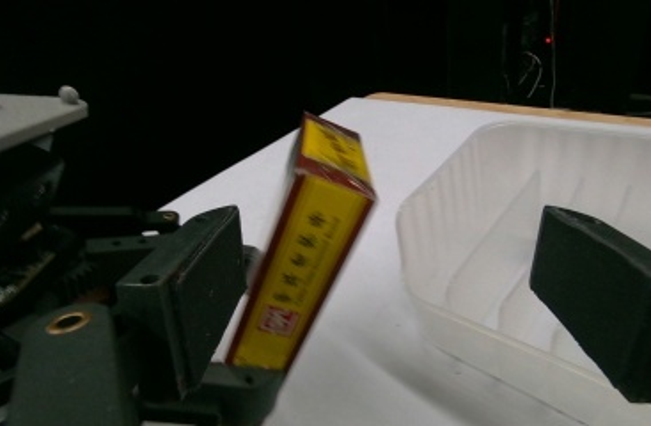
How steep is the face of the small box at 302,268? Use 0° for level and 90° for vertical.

85 degrees

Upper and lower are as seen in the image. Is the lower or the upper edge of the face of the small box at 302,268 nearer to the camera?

the upper edge

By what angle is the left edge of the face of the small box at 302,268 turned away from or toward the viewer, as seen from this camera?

0 degrees

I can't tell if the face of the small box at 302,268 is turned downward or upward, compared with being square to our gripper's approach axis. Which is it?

downward

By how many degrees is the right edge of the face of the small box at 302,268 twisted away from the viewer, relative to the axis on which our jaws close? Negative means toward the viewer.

6

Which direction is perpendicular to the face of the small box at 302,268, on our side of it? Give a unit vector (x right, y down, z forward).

x=0.04, y=0.48, z=-0.88

